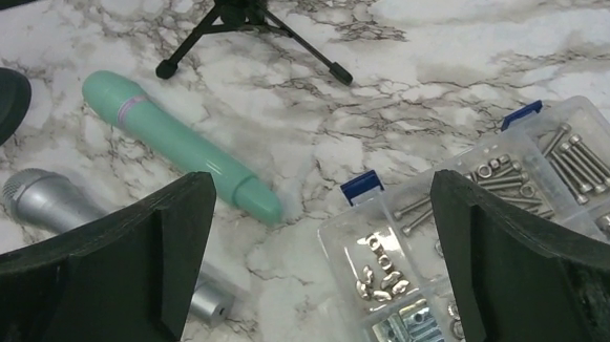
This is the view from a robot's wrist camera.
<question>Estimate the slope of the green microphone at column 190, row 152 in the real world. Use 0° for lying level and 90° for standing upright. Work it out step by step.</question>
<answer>Ends: right column 282, row 216; left column 86, row 79
Axis, left to right (right, down, forward): (0.78, 0.49, -0.38)
Up: (-0.31, -0.32, -0.89)
Result: 4°</answer>
